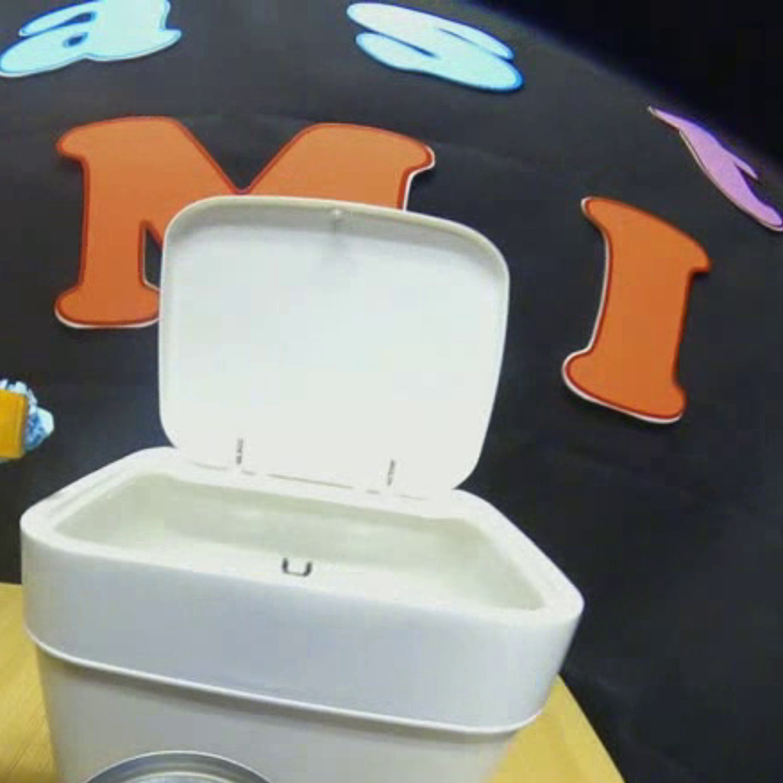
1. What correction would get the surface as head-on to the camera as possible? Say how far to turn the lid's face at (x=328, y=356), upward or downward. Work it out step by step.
Normal (right, down, forward): [0.11, 0.15, -0.98]
Result: turn it up by 5°
